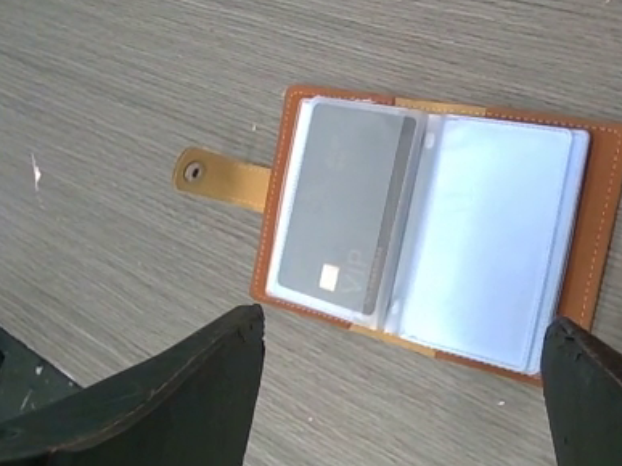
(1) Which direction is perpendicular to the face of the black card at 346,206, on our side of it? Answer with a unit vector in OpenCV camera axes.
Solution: [-0.59, -0.06, -0.81]
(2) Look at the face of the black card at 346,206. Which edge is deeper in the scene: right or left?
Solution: left
